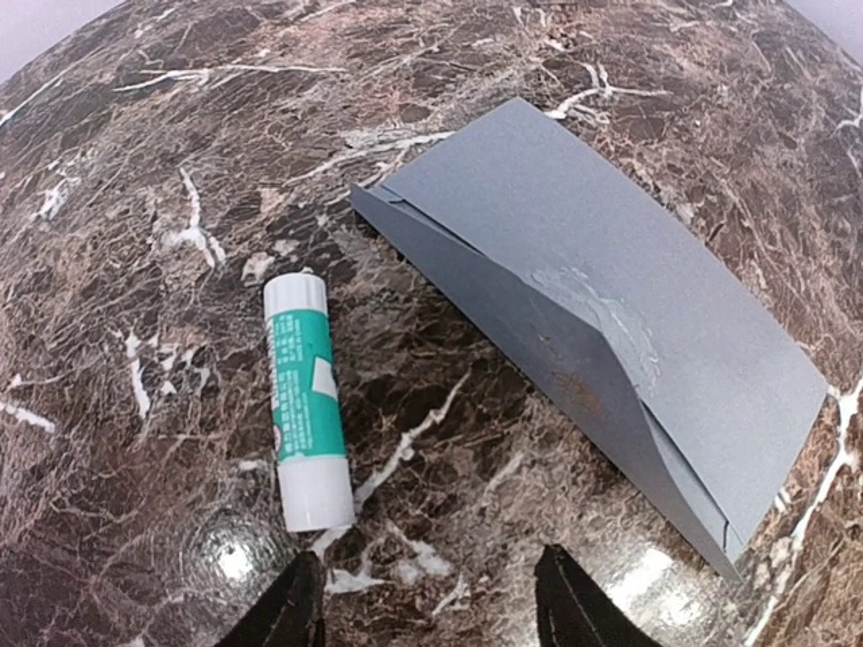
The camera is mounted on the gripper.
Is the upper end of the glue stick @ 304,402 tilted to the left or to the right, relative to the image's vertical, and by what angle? left by 5°
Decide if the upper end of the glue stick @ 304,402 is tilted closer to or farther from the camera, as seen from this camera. farther
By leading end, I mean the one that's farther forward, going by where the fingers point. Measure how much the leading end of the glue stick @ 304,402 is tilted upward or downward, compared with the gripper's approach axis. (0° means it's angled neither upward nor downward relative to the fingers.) up by 44°
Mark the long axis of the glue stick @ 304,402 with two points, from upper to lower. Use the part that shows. 296,274 and 319,529
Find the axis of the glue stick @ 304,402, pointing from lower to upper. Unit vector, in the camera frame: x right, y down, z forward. (-0.17, -0.91, 0.37)
